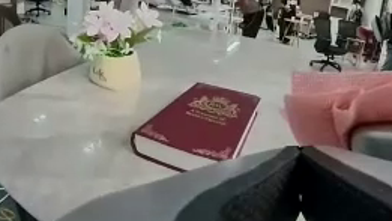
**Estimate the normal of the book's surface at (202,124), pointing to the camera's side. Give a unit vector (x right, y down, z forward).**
(0.04, -0.85, -0.53)

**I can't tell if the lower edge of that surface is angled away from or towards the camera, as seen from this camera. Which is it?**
Towards.

